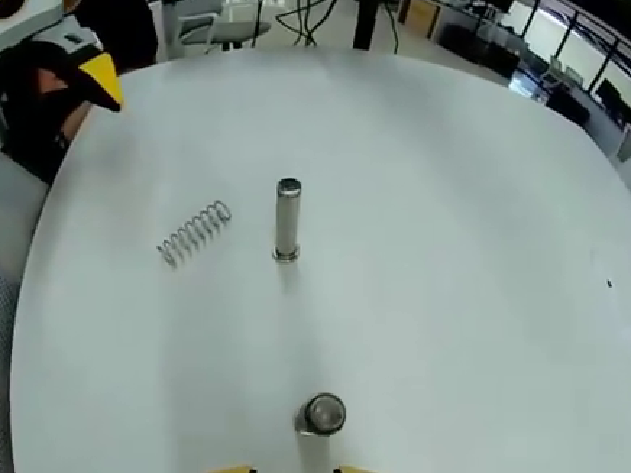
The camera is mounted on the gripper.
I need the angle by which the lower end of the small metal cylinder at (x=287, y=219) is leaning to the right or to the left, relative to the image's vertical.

3° left.

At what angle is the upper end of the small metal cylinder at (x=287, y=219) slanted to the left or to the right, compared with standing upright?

0°.

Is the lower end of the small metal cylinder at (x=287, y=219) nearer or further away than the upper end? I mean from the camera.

Further away.

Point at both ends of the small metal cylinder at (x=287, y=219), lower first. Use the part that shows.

(x=285, y=261) and (x=289, y=178)

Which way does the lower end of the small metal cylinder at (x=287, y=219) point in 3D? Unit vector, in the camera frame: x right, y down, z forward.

[-0.11, 0.60, 0.79]

